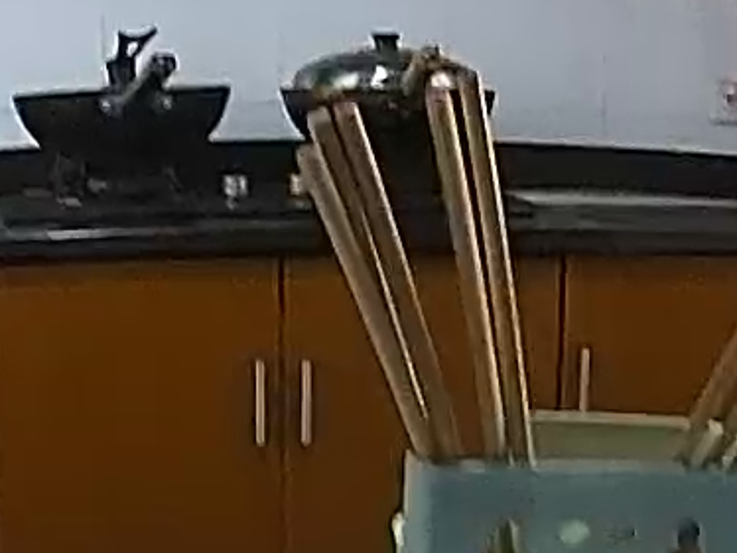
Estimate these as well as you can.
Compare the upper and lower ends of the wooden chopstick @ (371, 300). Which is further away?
the lower end
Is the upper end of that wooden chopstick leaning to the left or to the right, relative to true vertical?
to the left
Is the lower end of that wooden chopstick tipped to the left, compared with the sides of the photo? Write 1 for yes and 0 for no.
0
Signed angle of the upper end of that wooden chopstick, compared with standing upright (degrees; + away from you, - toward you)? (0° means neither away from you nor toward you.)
-22
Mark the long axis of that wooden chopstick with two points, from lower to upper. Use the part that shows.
(433, 461) and (306, 142)
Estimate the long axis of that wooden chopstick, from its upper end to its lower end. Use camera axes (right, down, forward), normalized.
[0.33, 0.83, 0.44]
